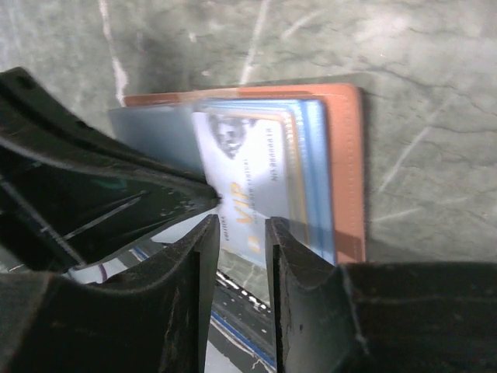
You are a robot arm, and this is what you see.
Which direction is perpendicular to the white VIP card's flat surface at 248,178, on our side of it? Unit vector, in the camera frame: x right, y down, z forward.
[-0.61, 0.47, -0.64]
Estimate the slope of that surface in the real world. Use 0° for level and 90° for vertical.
4°
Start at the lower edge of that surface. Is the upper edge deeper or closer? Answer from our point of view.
closer
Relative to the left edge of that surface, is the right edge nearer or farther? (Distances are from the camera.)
nearer
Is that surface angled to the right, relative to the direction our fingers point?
no
